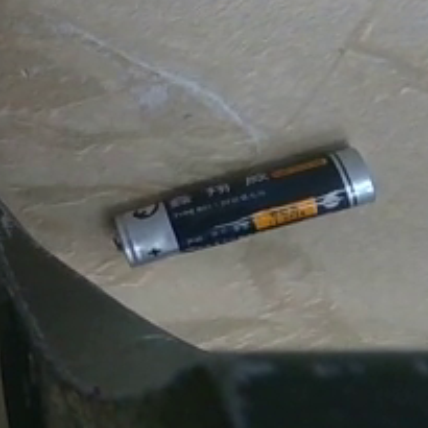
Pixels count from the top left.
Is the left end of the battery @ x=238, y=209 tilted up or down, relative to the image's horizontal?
down

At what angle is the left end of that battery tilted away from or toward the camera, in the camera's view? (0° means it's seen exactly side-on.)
toward the camera by 3°

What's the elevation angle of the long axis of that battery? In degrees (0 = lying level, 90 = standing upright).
0°

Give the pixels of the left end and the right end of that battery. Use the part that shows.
x=117, y=242 and x=370, y=172

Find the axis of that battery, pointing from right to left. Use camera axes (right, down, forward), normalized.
x=-0.95, y=0.30, z=-0.02

